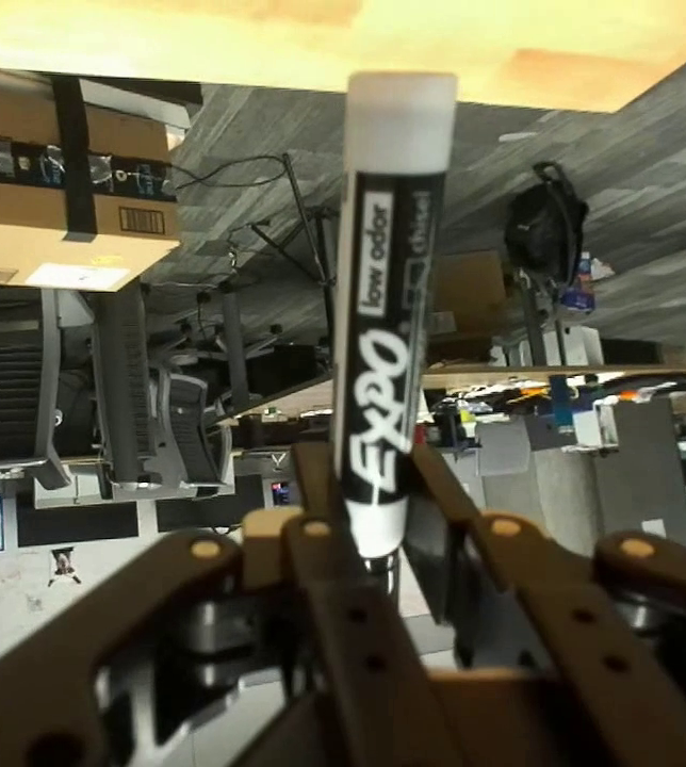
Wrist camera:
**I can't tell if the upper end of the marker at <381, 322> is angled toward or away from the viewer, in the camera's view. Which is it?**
Toward

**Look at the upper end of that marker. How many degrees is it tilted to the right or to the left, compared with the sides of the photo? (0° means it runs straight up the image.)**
Right by 4 deg

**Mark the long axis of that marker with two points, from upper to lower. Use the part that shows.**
<398, 72> and <366, 558>

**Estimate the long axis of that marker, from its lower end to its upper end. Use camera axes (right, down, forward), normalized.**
x=0.04, y=-0.94, z=-0.35

